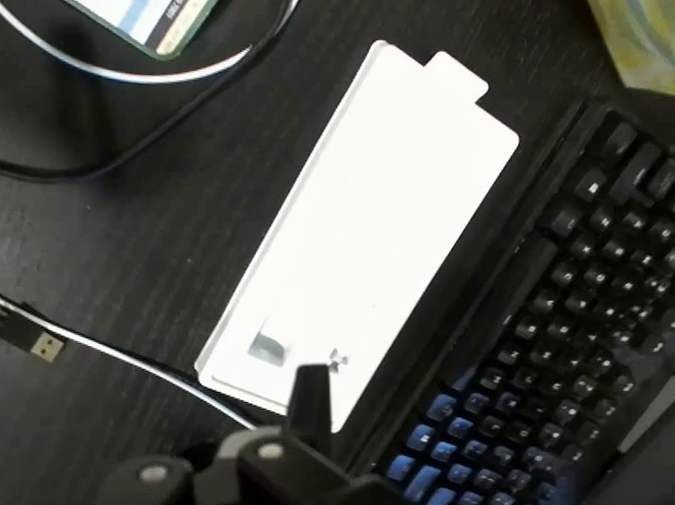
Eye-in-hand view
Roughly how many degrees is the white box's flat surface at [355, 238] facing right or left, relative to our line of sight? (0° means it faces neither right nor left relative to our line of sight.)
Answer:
Right by 12°
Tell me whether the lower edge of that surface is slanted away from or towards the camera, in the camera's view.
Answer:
Away from the camera
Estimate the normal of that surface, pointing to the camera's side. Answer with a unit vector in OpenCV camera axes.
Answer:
(0.18, 0.27, -0.94)
